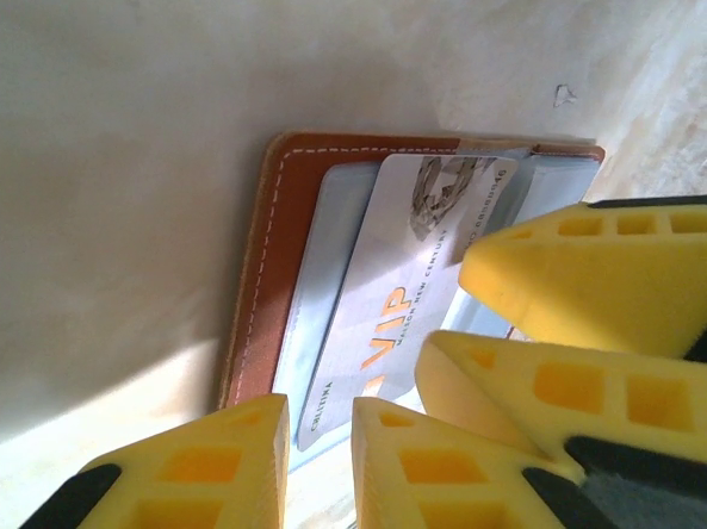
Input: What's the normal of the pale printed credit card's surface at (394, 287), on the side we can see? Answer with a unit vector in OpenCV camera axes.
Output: (0.65, 0.50, -0.57)
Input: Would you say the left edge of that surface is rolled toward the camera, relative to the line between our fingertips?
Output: yes
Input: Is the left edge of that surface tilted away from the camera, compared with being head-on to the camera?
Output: no
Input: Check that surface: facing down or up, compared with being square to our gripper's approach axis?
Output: down
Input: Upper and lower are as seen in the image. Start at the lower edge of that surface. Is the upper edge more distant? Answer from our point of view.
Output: no
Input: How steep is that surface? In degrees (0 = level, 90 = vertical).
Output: 2°
